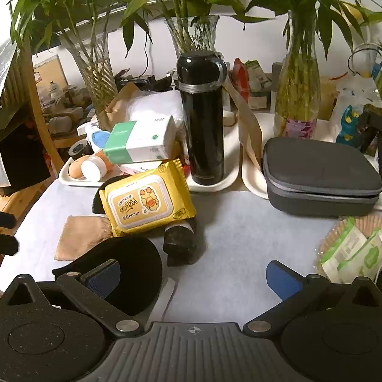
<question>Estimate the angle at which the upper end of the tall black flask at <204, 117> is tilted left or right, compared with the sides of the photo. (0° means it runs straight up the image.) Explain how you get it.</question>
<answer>Ends: upper <201, 50>; lower <207, 185>
Result: left by 2°</answer>
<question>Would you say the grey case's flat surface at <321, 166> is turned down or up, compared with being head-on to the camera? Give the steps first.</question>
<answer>Normal (right, down, forward): (-0.18, -0.73, -0.66)
Result: up</answer>
